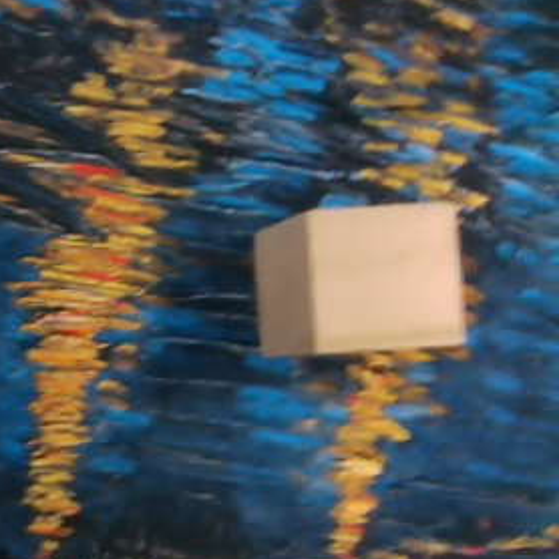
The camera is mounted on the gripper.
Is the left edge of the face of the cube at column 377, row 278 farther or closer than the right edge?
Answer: closer
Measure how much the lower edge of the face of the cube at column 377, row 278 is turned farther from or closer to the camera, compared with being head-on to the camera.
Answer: 7 deg closer to the camera
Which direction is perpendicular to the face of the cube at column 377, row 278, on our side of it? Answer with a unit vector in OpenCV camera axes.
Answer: x=0.36, y=-0.10, z=-0.93
